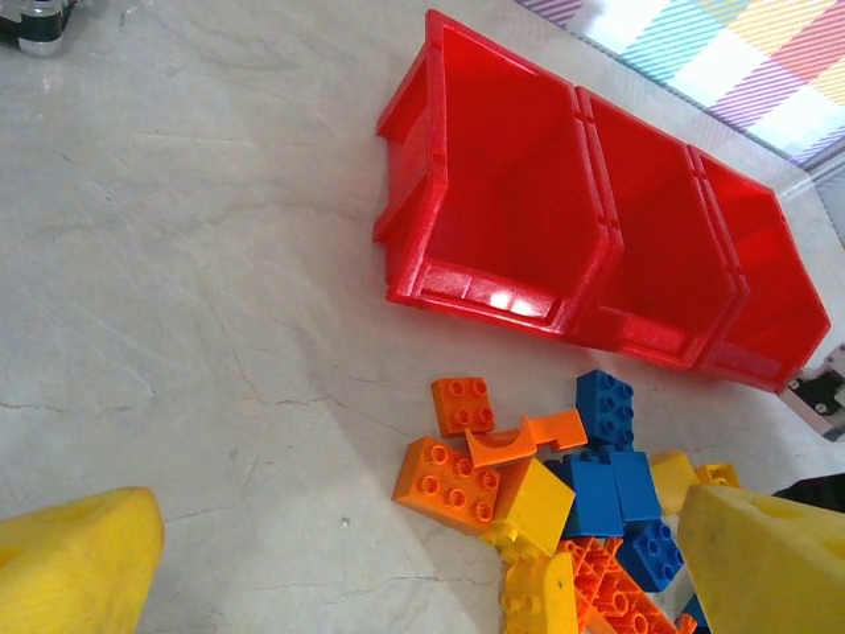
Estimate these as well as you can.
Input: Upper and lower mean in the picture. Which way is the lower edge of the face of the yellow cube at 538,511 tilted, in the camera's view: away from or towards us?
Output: towards us
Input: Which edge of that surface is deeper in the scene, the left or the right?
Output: the right edge
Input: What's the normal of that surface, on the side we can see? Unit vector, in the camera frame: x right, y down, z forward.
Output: x=0.47, y=-0.40, z=-0.79
